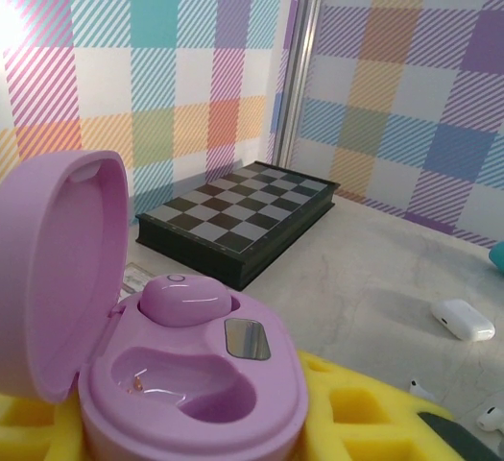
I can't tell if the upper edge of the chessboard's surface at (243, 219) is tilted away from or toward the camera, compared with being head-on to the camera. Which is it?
away
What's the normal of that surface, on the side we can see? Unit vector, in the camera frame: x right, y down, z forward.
x=0.14, y=-0.87, z=-0.47
